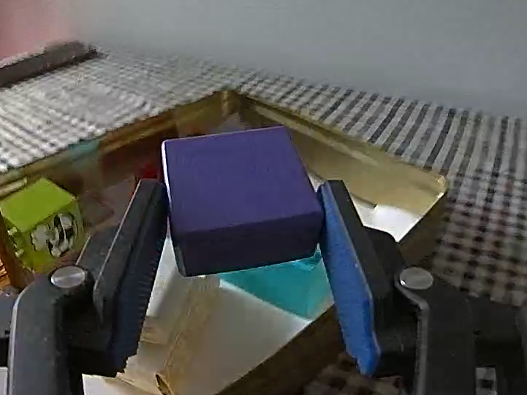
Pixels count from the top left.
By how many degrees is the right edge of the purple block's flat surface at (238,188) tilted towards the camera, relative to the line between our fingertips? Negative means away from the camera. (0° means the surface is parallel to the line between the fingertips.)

3

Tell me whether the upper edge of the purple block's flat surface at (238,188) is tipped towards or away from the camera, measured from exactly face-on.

away

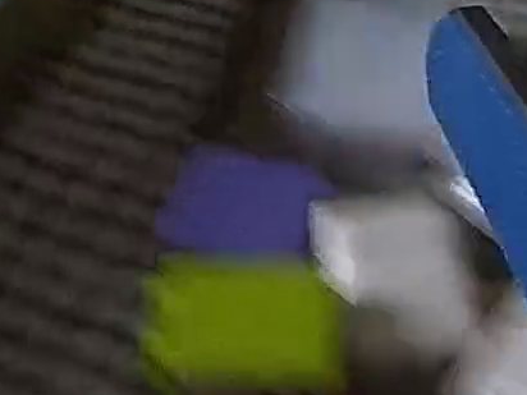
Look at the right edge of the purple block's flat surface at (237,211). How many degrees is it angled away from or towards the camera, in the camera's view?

0°

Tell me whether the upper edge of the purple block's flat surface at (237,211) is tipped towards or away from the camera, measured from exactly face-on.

away

